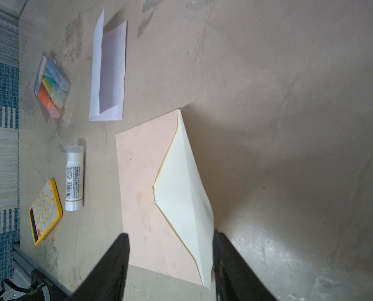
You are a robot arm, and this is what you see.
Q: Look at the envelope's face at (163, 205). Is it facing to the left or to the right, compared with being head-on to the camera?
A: Left.
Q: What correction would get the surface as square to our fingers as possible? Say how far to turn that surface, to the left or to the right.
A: Turn it 40° right.
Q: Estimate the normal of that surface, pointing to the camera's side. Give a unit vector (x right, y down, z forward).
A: (-0.52, 0.00, -0.86)
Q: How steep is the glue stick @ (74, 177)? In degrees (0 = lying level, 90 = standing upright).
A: 1°.
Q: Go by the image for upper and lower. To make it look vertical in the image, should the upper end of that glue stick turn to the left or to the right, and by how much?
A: Turn it 2° left.
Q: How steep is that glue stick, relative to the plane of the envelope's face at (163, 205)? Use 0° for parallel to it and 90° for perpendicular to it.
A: 1°.
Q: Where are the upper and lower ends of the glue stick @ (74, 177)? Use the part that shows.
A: (76, 145) and (73, 210)
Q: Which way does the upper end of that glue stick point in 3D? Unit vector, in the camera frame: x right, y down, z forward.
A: (0.03, -1.00, 0.01)
